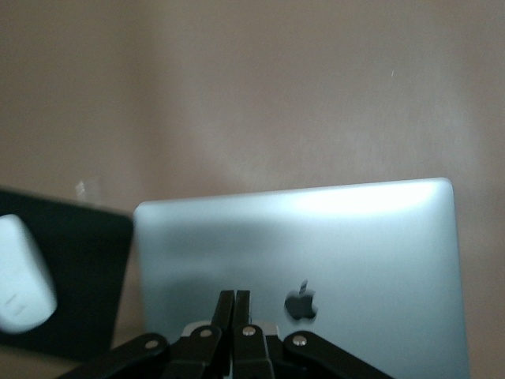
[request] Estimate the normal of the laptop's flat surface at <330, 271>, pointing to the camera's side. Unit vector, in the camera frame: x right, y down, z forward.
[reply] (-0.05, -0.01, -1.00)
